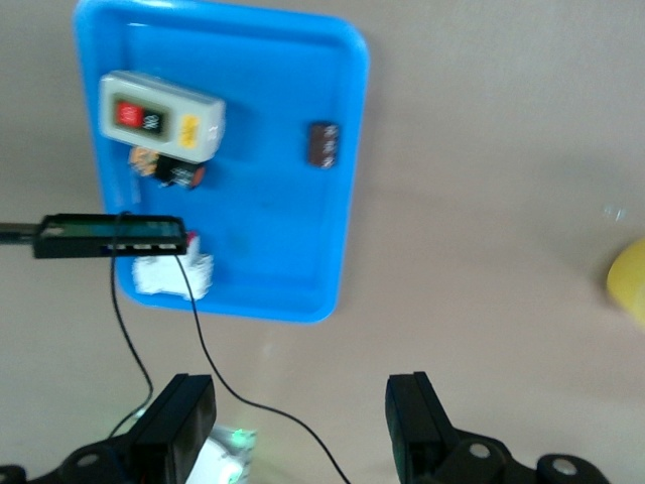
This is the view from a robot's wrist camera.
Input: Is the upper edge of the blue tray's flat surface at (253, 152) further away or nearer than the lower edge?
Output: Nearer
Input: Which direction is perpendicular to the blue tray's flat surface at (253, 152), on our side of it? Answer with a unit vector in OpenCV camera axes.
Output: (-0.06, 0.46, -0.88)
